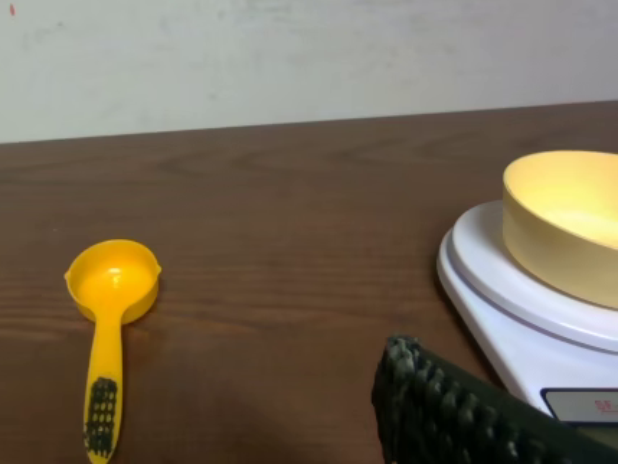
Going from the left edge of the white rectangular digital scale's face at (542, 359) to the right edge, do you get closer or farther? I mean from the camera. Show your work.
Normal (right, down, forward): [0.08, -0.79, -0.60]
Result: Farther.

